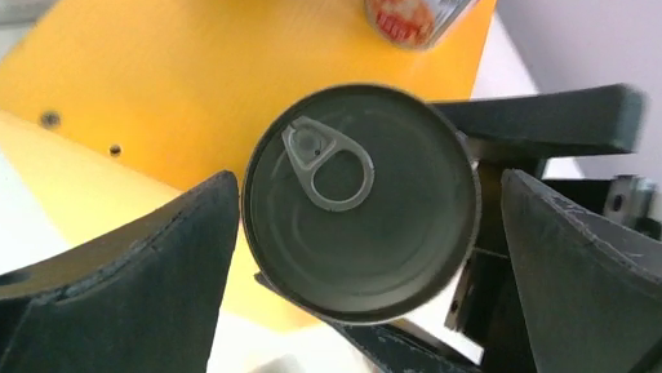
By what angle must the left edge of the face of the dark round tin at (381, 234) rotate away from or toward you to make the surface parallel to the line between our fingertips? Turn it 7 degrees away from me
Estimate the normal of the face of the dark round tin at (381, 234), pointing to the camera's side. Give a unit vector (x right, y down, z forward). (0.03, -0.05, -1.00)
